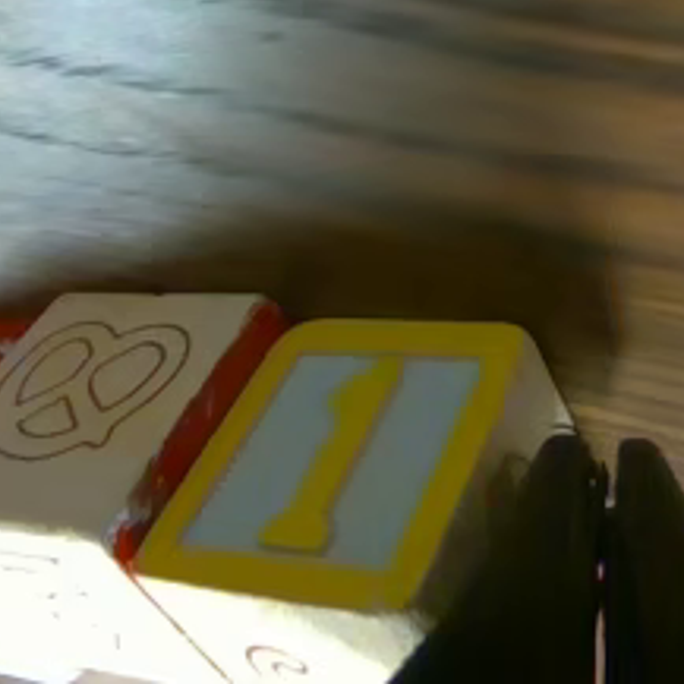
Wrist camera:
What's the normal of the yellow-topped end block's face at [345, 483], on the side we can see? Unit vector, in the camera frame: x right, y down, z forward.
x=-0.43, y=-0.64, z=-0.64
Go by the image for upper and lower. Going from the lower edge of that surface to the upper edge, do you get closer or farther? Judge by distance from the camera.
farther
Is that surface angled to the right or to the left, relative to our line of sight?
to the left
